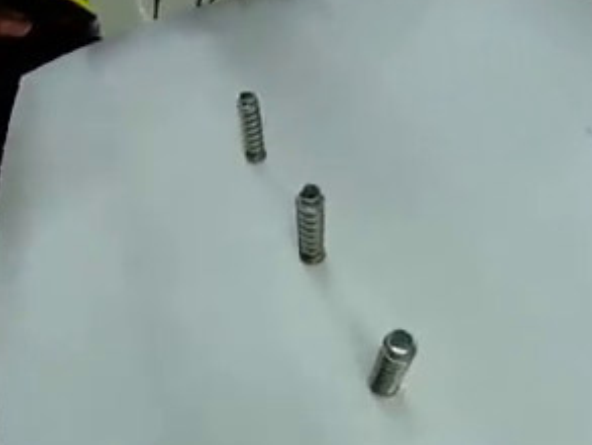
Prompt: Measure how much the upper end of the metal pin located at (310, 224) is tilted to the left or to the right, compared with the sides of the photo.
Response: 2 deg left

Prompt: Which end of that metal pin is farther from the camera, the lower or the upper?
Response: lower

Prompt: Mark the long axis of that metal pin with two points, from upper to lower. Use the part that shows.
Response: (309, 184) and (312, 264)

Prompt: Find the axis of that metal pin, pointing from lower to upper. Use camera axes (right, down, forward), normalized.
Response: (-0.05, -0.65, -0.76)

